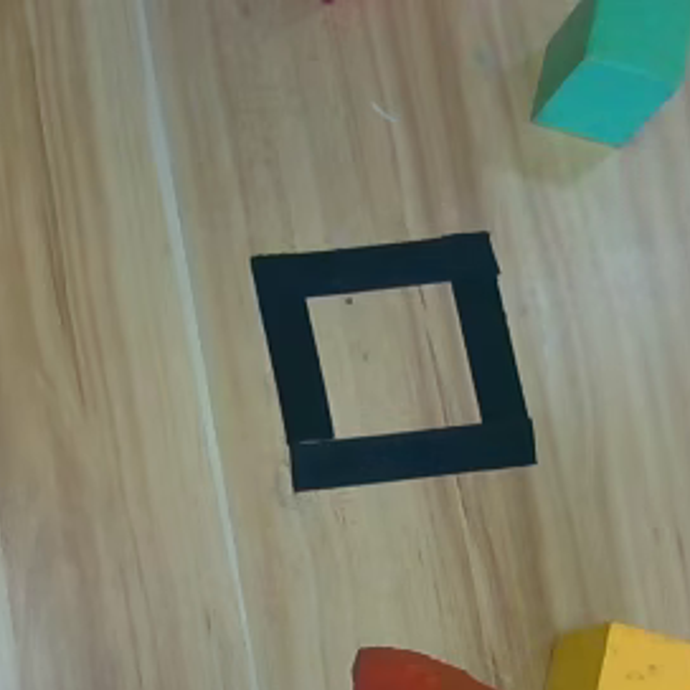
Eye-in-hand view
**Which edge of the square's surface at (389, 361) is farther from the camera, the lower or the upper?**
upper

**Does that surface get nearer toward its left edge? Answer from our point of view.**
yes

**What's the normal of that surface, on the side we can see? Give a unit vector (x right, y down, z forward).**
x=0.31, y=-0.39, z=-0.87

